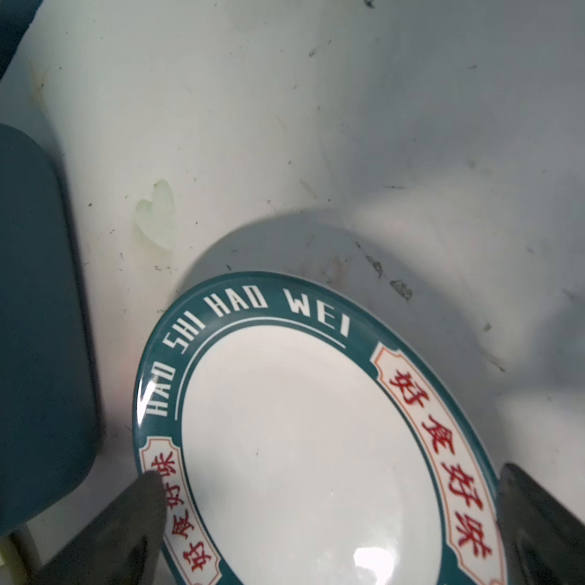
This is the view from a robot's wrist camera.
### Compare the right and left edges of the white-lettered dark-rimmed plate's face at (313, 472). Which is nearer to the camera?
Right

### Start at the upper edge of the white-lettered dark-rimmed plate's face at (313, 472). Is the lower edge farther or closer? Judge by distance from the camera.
Farther

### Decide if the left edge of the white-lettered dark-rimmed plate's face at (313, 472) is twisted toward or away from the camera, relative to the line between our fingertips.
Away

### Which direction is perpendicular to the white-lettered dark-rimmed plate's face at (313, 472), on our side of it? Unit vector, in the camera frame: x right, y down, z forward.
[-0.55, 0.16, -0.82]

